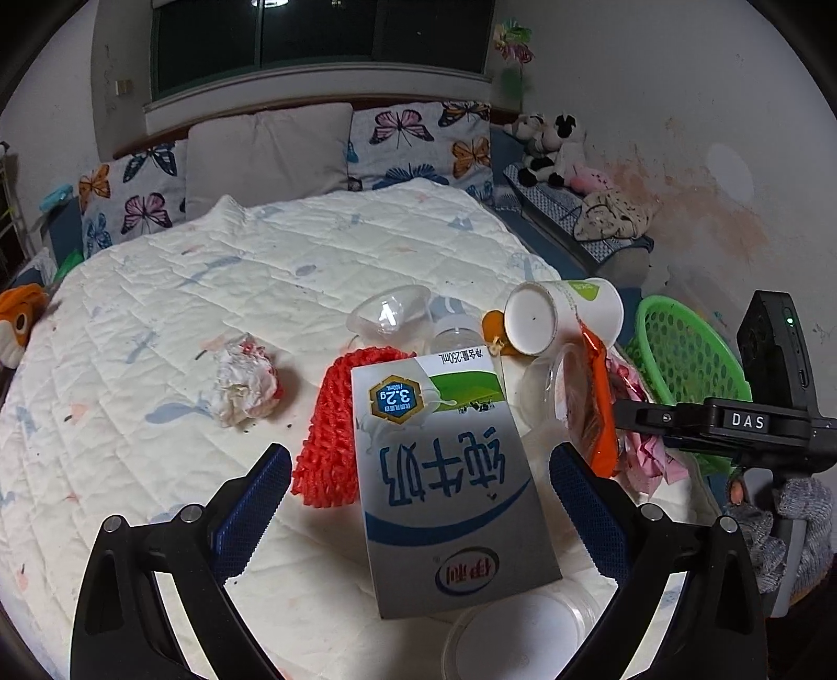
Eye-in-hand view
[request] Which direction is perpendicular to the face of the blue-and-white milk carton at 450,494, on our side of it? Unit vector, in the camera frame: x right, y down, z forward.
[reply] (-0.06, -0.66, -0.75)
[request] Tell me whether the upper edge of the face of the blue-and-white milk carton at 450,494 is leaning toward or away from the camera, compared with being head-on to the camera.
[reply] Away.
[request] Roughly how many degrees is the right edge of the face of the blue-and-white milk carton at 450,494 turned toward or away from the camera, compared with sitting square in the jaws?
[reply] Toward by 5°.
